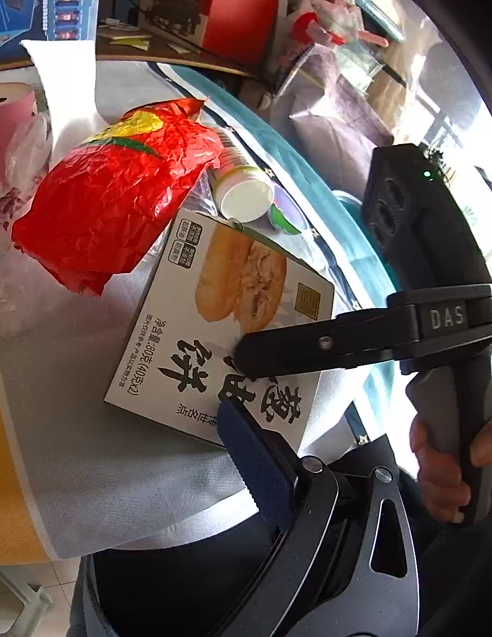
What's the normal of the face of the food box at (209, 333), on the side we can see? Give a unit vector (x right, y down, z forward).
(0.43, -0.19, -0.88)
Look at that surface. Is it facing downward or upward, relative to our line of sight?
up
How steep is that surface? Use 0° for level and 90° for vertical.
15°
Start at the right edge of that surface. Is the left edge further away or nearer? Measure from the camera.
nearer
